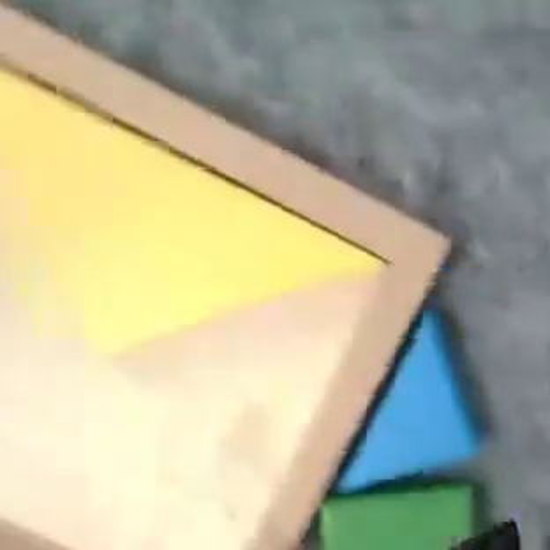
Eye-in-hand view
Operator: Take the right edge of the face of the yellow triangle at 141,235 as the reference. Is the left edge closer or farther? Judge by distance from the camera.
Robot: Farther
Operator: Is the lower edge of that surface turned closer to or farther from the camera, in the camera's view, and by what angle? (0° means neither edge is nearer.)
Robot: 0 deg
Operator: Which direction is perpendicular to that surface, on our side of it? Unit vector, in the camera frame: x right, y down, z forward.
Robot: [-0.30, 0.04, -0.95]
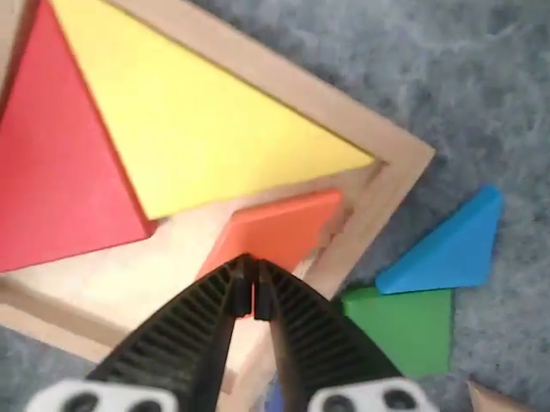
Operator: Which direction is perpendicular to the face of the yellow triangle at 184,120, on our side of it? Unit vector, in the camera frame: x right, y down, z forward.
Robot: [-0.02, 0.35, -0.93]
